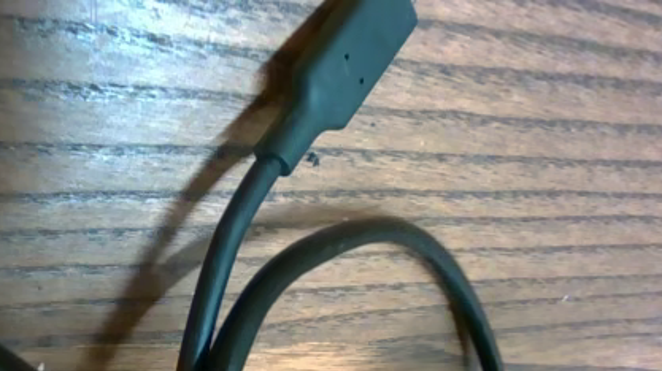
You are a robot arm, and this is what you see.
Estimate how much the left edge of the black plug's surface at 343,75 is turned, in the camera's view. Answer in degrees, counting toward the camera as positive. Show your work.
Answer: Normal (right, down, forward): [0.64, 0.19, -0.74]
Result: 41
